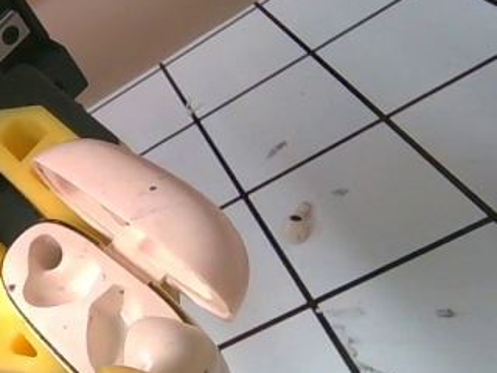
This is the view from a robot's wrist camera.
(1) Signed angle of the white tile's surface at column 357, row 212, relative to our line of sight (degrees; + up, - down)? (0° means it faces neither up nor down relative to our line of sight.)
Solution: 37
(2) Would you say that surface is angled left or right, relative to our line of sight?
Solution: left
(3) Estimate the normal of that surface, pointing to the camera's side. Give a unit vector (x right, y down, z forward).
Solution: (-0.35, -0.62, -0.71)
